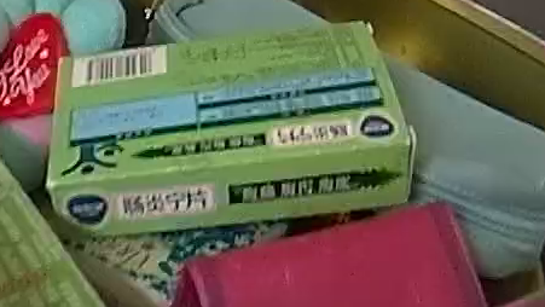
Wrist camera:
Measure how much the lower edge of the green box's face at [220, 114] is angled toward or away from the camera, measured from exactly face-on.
52 deg toward
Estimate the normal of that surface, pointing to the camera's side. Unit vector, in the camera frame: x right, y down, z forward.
x=-0.06, y=-0.76, z=-0.64
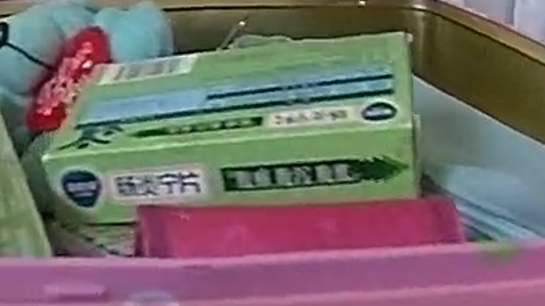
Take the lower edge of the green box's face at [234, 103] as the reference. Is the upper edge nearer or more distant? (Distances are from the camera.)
More distant
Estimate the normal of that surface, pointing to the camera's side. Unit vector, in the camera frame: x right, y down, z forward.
x=-0.15, y=-0.88, z=-0.45
